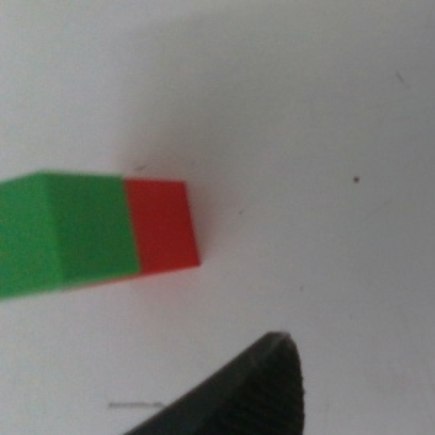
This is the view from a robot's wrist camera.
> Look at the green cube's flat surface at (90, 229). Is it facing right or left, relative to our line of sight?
Right.
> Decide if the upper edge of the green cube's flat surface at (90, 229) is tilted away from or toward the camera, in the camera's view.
Away.
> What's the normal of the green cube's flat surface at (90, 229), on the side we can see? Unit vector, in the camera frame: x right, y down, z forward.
x=0.87, y=-0.16, z=-0.47
